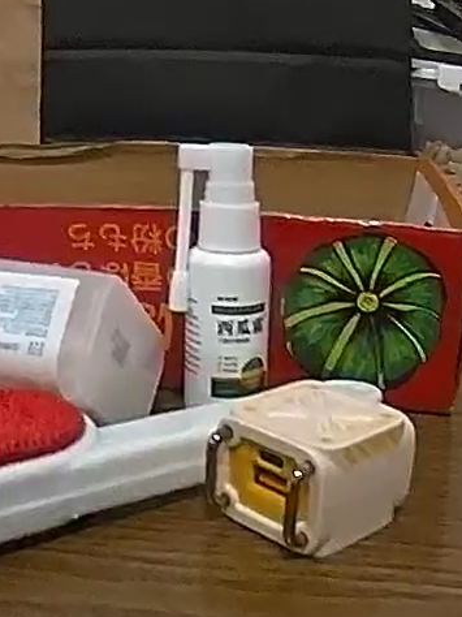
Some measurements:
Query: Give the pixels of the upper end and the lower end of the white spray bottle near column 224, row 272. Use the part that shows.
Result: column 218, row 142 and column 227, row 402
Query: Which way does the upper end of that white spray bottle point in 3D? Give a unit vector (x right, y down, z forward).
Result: (-0.02, -0.99, -0.15)
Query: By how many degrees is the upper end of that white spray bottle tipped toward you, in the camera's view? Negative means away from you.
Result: 7
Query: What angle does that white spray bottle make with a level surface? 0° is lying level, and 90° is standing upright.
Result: 82°.
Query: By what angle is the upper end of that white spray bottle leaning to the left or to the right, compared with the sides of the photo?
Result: 2° to the left.
